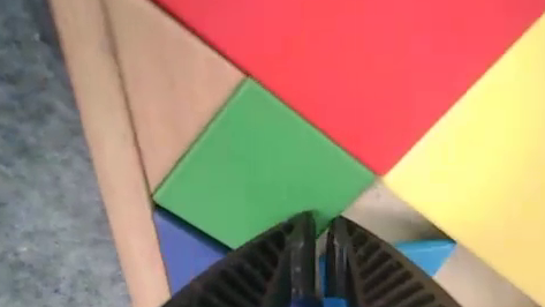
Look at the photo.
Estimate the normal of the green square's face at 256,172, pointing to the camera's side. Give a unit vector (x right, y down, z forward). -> [-0.05, 0.42, -0.90]
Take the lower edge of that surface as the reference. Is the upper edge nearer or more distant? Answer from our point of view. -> nearer
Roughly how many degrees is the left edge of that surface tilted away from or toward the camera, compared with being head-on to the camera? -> away from the camera by 5°
